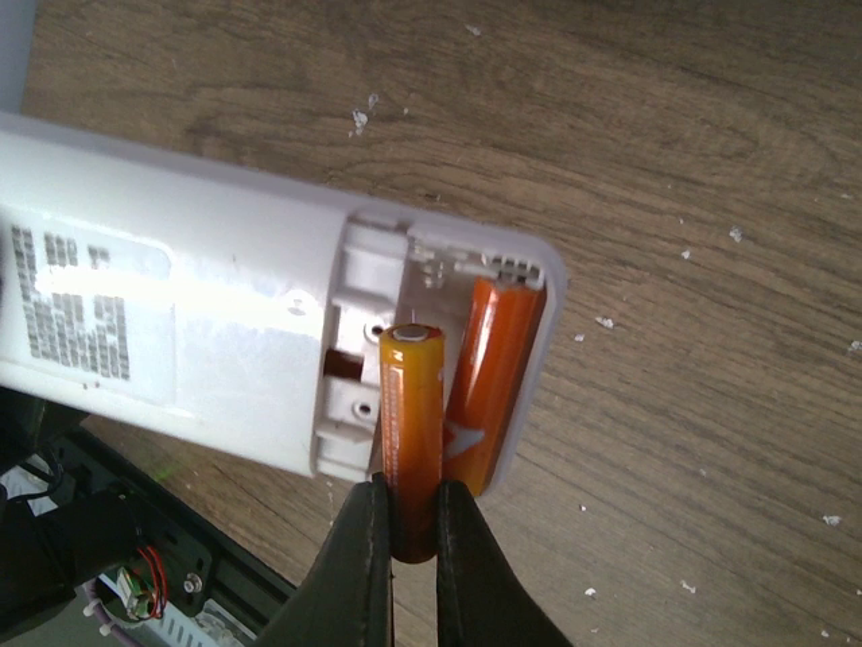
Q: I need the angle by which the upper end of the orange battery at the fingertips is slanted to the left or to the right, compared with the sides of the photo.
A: 0 deg
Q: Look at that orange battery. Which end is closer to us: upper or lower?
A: Upper
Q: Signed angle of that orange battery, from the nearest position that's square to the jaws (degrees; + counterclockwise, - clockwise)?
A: -1
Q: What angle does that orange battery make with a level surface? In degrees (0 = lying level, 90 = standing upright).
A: 12 deg
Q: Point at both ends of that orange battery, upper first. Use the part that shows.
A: column 413, row 324 and column 411, row 562
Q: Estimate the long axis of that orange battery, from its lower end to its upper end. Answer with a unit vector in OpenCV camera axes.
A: x=0.02, y=-0.95, z=-0.31
